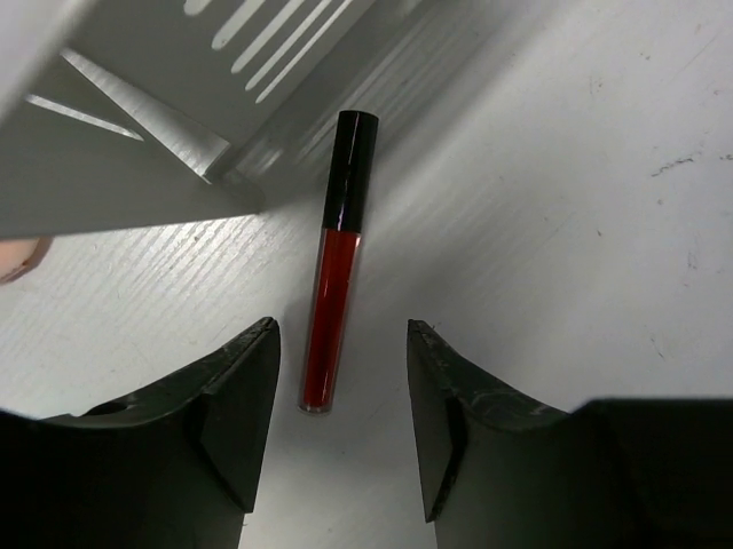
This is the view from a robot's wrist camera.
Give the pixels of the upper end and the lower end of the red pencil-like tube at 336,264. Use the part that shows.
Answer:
360,111 and 313,414
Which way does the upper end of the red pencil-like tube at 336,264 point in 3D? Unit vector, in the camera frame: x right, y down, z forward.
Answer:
x=0.16, y=-0.97, z=-0.18
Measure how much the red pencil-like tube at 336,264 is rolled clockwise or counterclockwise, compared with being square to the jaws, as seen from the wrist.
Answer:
12° clockwise
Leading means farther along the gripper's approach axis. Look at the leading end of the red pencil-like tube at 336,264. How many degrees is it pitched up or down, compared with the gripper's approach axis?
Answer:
50° up
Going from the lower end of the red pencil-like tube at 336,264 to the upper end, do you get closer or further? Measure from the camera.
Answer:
Closer
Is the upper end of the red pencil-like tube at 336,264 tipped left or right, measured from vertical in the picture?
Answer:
Right
